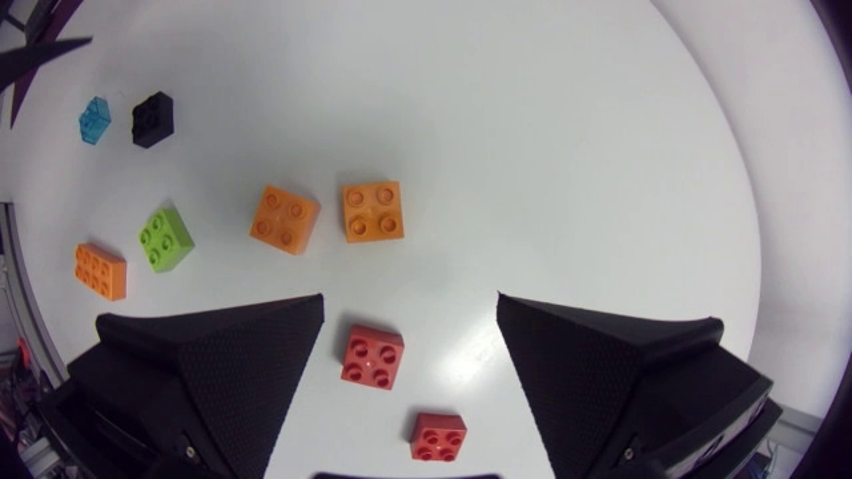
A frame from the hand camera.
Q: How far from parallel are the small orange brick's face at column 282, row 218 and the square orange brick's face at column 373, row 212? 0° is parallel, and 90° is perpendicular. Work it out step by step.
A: Normal (right, down, forward): x=0.14, y=0.03, z=-0.99
Other normal: x=0.16, y=0.05, z=-0.99
Result: 1°
